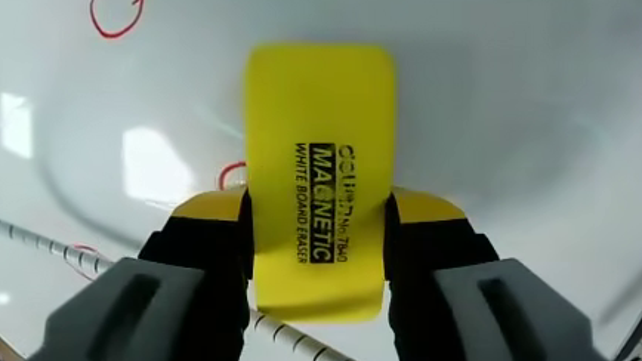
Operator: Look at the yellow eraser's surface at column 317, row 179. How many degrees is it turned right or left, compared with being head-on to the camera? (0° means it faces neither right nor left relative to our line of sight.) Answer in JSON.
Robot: {"direction": "right", "degrees": 2}
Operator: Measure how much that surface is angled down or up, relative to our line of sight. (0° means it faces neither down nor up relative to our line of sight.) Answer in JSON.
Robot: {"direction": "down", "degrees": 16}
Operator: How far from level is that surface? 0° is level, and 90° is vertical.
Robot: 2°.
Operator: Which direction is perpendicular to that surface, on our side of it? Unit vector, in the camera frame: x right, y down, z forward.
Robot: (0.04, 0.27, -0.96)
